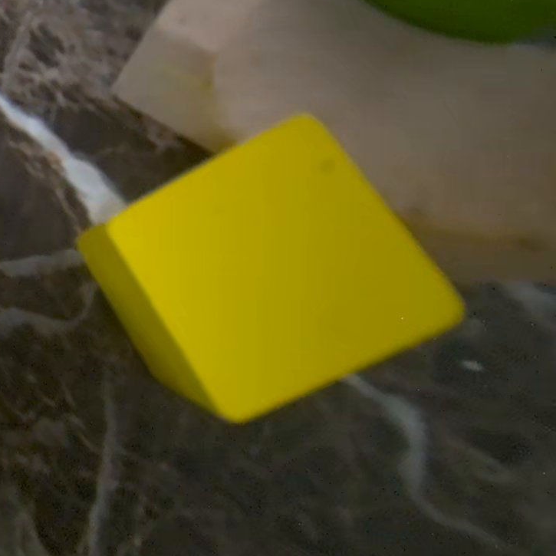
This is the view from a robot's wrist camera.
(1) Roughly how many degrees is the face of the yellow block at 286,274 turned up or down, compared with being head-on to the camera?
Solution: 1° up
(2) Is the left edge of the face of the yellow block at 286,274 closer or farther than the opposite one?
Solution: Closer
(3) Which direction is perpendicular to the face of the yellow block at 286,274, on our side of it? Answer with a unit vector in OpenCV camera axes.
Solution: (0.39, -0.02, -0.92)
